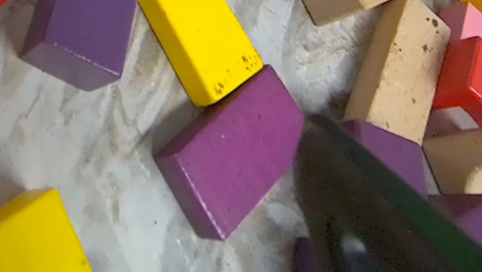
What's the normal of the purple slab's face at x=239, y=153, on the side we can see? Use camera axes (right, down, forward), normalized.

[0.56, -0.15, -0.82]

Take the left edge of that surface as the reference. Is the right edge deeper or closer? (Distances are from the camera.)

deeper

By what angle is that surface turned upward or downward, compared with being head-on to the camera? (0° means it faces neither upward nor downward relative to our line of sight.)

9 deg upward

